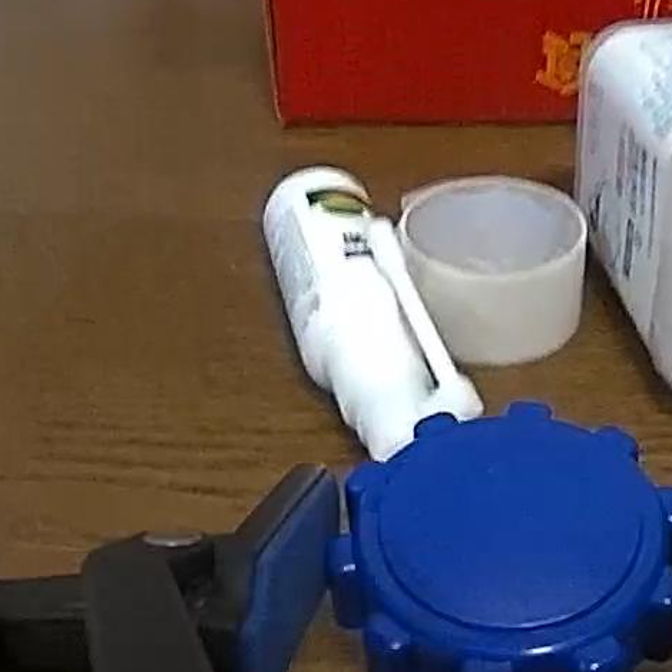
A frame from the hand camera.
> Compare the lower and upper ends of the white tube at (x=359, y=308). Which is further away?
the upper end
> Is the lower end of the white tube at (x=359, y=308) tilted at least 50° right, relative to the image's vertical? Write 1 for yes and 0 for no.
0
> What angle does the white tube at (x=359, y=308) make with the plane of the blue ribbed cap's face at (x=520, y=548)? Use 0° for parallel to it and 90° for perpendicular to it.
0°
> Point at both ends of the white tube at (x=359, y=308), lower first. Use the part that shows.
(x=425, y=444) and (x=294, y=172)
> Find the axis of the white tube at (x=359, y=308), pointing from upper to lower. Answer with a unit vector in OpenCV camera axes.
x=0.29, y=0.64, z=-0.71
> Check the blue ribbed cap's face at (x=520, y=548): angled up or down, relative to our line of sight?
up
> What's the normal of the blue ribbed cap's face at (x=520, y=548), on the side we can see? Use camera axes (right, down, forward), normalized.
x=-0.11, y=-0.72, z=-0.69
